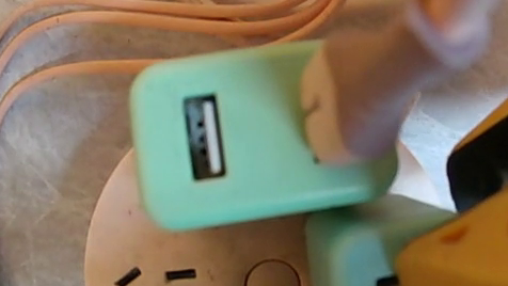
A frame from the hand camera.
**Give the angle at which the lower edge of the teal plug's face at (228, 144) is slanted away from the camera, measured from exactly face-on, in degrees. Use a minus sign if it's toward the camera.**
-4

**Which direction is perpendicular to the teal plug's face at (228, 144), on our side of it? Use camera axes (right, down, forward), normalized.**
[0.04, -0.07, -1.00]

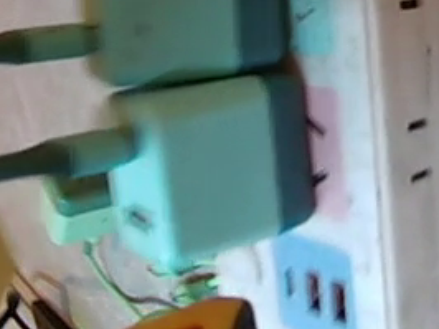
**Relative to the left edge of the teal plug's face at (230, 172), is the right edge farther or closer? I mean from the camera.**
farther

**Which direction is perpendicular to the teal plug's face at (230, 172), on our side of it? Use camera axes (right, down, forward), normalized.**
[0.50, 0.21, -0.84]

